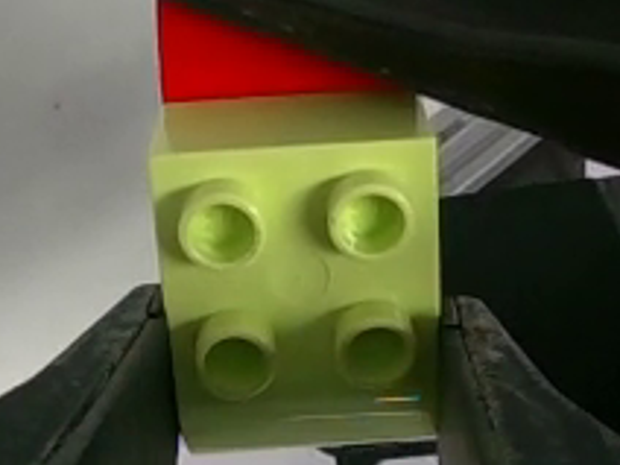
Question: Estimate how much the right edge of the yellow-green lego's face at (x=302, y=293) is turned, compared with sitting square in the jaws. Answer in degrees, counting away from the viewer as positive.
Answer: 4

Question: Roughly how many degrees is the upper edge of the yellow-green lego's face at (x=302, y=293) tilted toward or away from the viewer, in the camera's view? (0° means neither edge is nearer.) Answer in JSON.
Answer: {"direction": "toward", "degrees": 27}

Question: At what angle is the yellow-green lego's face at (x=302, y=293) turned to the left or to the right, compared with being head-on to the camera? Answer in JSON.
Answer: {"direction": "right", "degrees": 1}

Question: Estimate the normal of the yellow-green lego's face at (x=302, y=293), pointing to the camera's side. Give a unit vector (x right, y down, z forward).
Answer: x=0.02, y=0.41, z=-0.91

